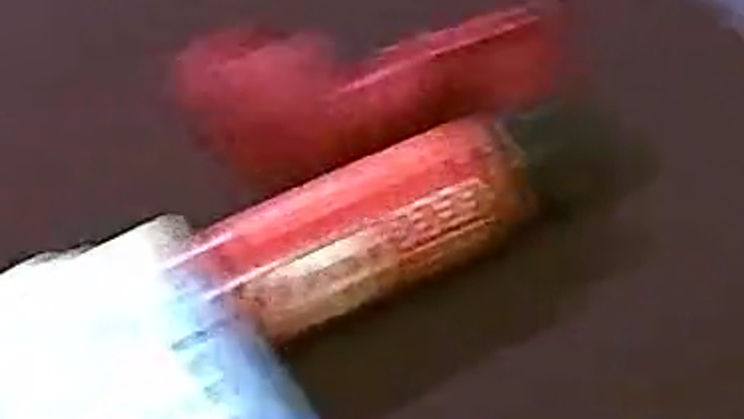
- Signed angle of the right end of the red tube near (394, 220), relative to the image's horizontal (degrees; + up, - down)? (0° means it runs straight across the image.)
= 24
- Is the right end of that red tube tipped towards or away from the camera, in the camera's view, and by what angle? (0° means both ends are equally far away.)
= Away by 23 degrees.
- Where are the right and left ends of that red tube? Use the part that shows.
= (579, 139) and (210, 302)
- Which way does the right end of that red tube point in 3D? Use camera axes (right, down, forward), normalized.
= [0.85, -0.37, 0.37]
